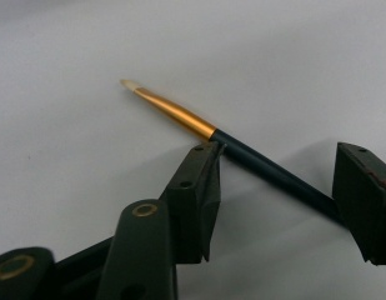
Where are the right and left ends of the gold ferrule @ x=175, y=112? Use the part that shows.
x=212, y=134 and x=136, y=87
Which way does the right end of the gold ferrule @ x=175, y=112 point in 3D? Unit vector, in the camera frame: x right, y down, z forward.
x=0.83, y=0.52, z=-0.21
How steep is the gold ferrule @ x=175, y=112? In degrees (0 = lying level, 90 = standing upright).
1 deg
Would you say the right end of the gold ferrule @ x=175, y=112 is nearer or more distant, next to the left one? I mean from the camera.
Nearer
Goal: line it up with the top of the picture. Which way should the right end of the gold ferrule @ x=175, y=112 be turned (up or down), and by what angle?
Turn it up by 32 deg
